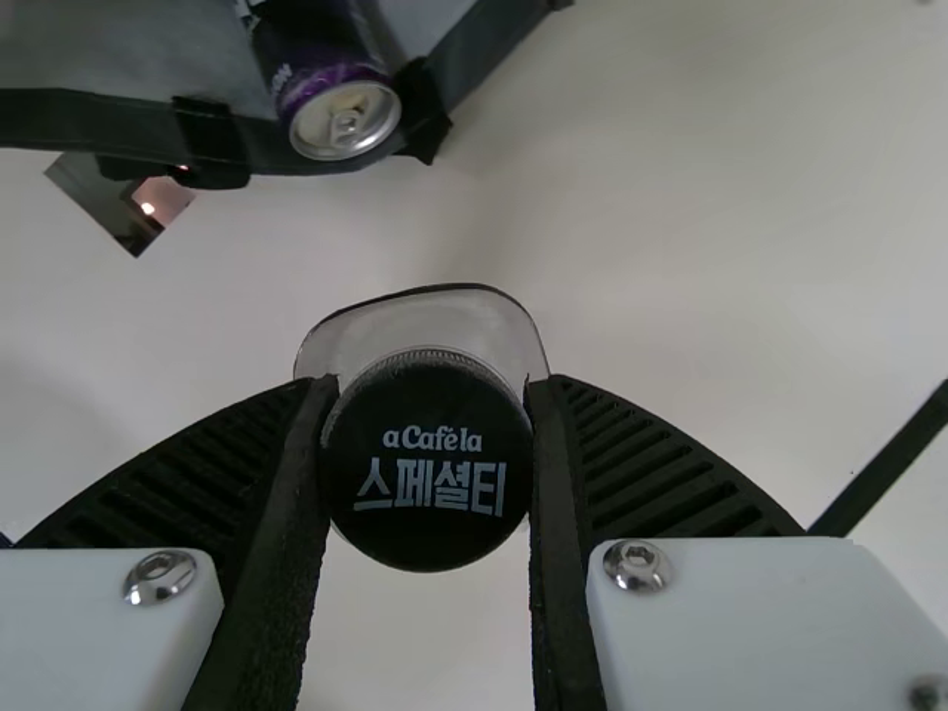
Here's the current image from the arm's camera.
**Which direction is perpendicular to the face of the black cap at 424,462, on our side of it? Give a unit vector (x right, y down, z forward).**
x=0.00, y=0.12, z=-0.99

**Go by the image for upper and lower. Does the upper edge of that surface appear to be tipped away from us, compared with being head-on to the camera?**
no

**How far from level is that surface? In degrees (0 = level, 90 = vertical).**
7 deg

